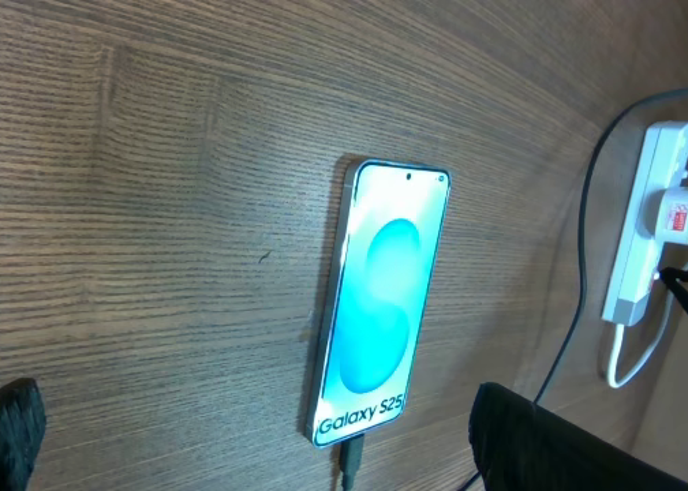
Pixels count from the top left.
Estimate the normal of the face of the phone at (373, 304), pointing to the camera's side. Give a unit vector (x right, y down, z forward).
(0.67, 0.25, -0.70)

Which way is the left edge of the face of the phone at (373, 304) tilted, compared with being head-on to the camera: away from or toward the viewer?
toward

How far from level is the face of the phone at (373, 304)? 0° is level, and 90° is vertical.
3 degrees

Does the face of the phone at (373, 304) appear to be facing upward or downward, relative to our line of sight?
down

